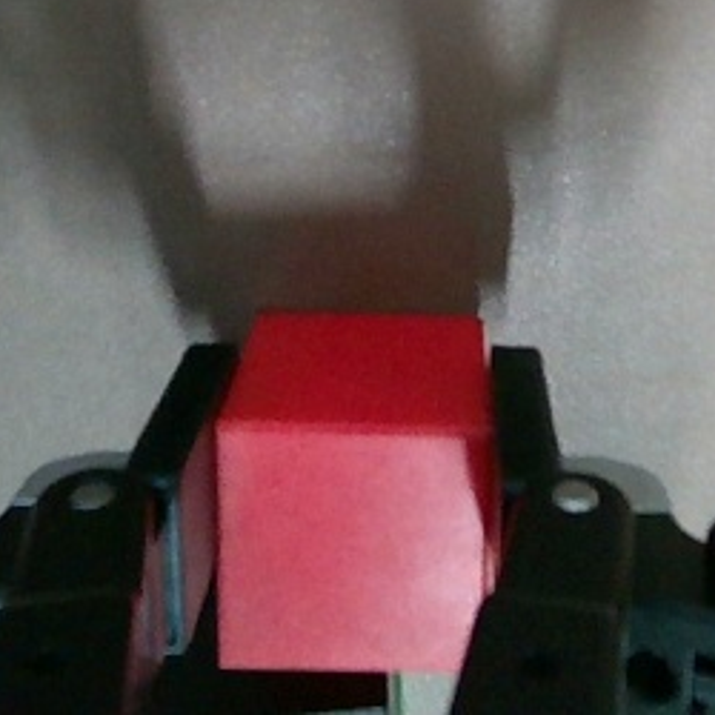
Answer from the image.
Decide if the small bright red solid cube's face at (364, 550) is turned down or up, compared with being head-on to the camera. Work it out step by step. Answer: Normal (right, down, forward): (-0.05, 0.40, -0.91)
Result: Down.
